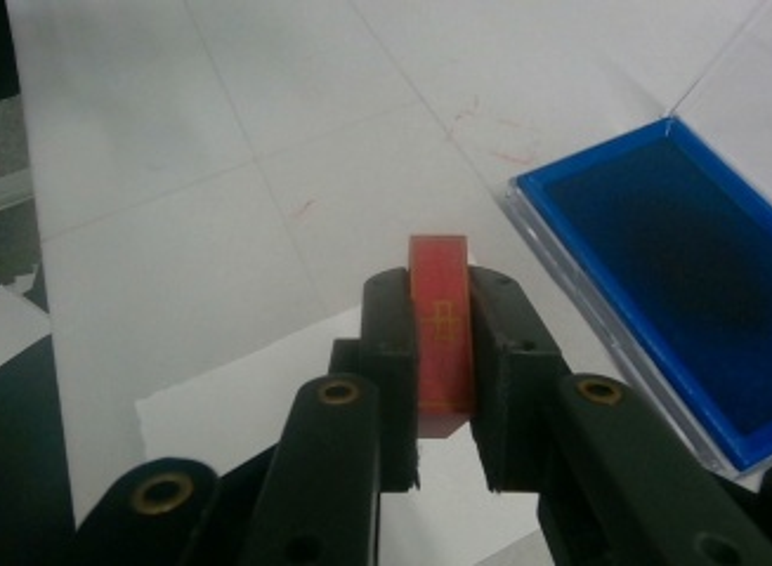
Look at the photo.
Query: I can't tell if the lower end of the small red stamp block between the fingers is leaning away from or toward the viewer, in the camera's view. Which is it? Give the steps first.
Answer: Ends: lower (448, 437); upper (436, 236)
Axis, upper to lower (right, down, forward): [0.01, 0.90, -0.45]
Result: toward
